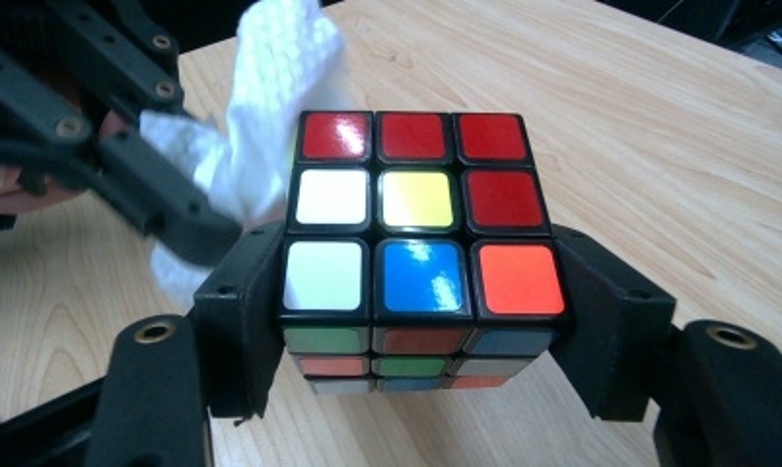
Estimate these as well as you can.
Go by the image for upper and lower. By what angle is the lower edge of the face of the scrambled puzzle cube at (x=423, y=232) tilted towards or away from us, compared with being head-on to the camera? 31 degrees towards
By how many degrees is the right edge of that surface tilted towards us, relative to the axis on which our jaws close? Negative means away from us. 0
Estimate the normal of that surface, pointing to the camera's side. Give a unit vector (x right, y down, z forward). x=0.06, y=-0.51, z=-0.86
